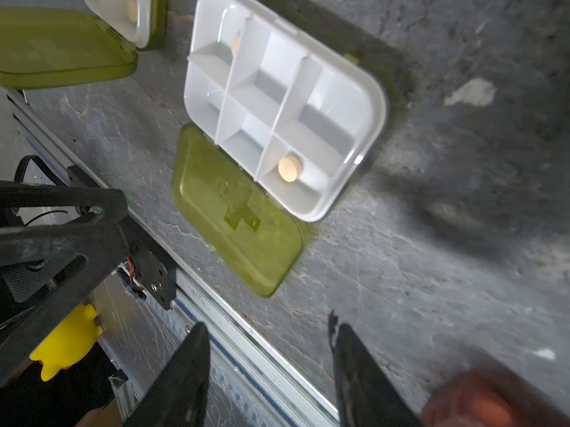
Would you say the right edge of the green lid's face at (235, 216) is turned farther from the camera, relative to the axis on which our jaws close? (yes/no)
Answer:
No.
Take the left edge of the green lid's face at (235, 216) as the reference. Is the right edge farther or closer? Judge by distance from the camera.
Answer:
Closer.
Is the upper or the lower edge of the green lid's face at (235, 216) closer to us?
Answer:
The upper edge.
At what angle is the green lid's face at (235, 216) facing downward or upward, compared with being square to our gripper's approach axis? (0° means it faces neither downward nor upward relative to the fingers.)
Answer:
4 degrees upward.
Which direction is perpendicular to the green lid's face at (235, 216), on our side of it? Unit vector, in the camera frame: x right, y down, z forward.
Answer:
[-0.55, 0.41, -0.73]
